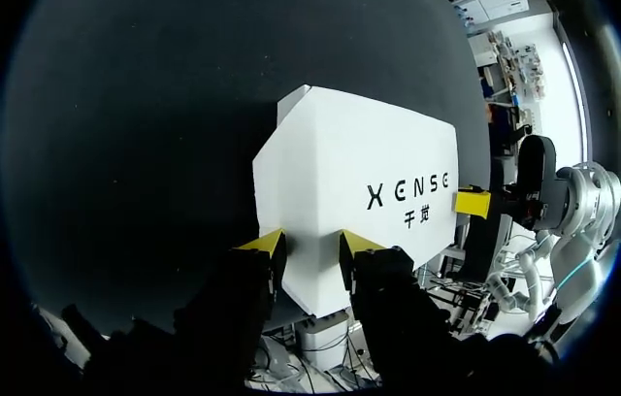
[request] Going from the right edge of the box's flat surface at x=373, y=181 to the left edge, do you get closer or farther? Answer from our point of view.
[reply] closer
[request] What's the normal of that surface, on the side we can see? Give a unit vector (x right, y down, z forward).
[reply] x=0.49, y=0.15, z=-0.86
